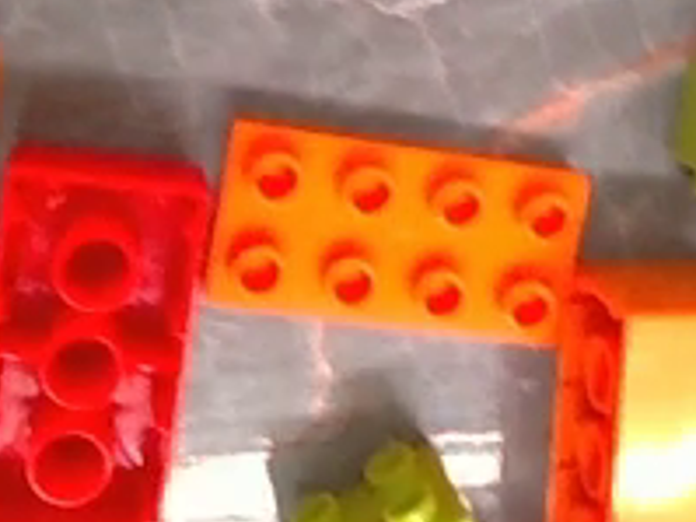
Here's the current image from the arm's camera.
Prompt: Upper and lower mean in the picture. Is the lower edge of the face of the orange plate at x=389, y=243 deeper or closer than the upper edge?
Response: Deeper

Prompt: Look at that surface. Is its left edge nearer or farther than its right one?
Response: Nearer

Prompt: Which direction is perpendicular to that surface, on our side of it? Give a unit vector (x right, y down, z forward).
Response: (0.18, 0.23, -0.96)

